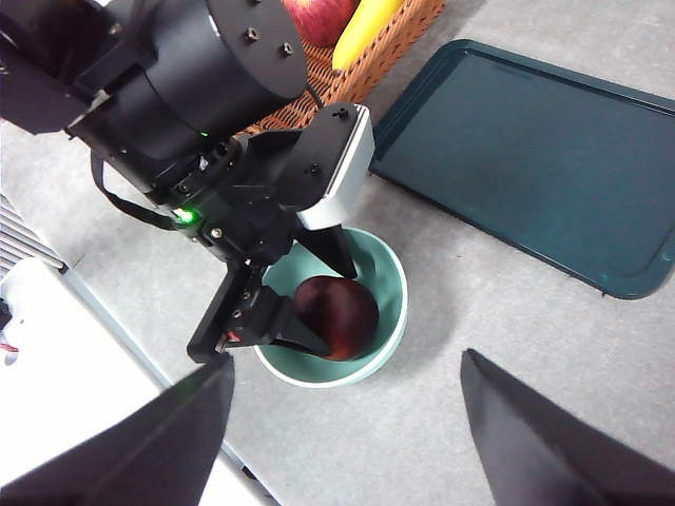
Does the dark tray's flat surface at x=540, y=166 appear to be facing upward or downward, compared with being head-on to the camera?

Upward

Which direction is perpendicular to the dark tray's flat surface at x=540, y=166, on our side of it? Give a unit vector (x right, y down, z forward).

x=-0.34, y=-0.43, z=-0.84

